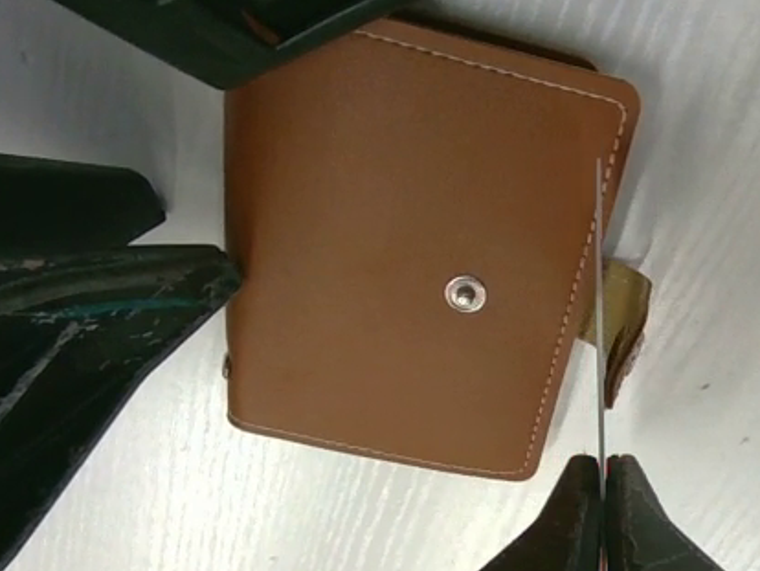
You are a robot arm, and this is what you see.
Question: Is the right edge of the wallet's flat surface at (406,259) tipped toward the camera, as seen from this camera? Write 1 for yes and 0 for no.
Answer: 1

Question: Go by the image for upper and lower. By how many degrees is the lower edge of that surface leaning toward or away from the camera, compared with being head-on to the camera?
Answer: 26° away from the camera.

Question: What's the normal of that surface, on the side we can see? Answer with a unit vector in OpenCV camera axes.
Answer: [-0.27, 0.46, -0.85]

